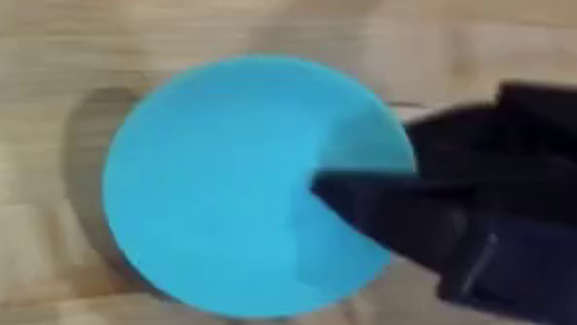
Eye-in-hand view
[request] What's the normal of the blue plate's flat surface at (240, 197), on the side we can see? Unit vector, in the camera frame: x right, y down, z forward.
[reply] [0.01, 0.30, -0.95]
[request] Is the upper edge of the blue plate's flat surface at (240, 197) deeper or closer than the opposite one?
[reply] closer
